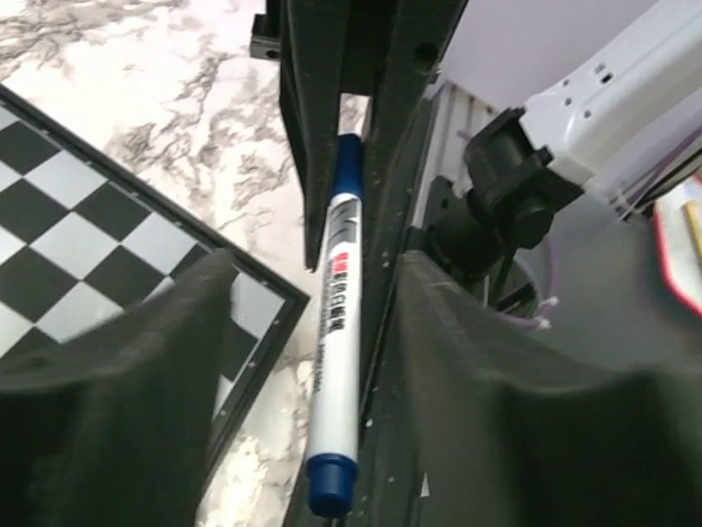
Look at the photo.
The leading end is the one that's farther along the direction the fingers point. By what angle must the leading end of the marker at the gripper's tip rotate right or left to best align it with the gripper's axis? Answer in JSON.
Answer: {"turn": "left", "degrees": 2}
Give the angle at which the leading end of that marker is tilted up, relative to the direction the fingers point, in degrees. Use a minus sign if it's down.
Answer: -17
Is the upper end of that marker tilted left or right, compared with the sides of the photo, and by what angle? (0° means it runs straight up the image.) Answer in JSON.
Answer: {"direction": "right", "degrees": 3}
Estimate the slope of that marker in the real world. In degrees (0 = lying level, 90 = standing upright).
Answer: 11 degrees
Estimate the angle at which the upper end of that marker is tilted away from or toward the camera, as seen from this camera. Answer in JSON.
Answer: {"direction": "away", "degrees": 52}
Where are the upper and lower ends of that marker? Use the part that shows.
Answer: (x=350, y=134) and (x=329, y=518)
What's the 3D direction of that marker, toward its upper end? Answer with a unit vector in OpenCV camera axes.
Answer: (0.02, -0.64, 0.77)
